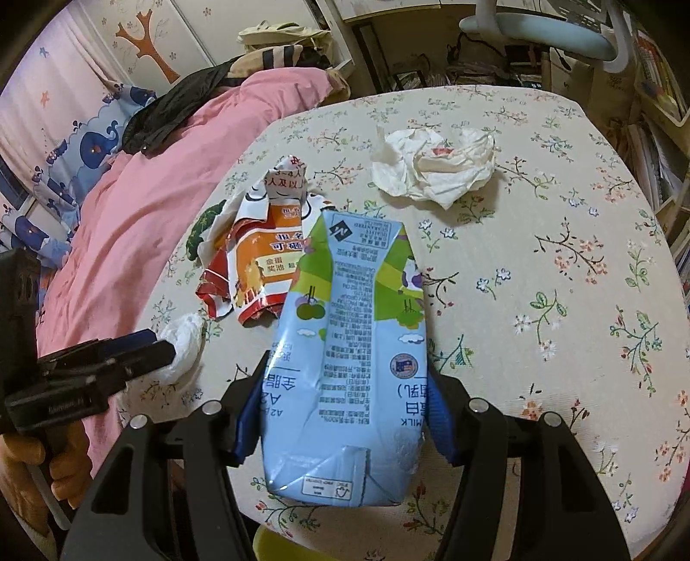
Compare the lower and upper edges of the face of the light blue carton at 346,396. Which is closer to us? lower
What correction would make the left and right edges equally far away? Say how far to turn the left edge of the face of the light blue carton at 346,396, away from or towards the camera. turn it away from the camera by 3 degrees
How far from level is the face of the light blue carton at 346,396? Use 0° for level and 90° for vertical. 23 degrees
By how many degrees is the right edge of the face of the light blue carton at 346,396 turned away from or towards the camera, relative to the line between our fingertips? away by 3 degrees
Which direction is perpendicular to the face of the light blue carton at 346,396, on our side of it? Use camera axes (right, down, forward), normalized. [0.05, -0.67, -0.74]
